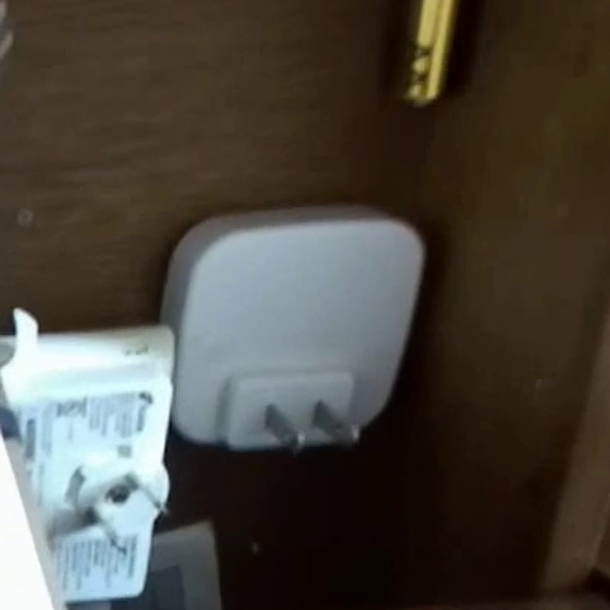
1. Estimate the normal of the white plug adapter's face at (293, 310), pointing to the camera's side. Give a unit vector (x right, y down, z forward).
[0.44, 0.24, -0.87]
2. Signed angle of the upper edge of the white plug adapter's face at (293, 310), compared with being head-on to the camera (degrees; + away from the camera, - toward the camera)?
-16
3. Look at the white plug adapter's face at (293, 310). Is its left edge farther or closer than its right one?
Closer
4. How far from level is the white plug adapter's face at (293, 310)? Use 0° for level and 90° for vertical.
1°
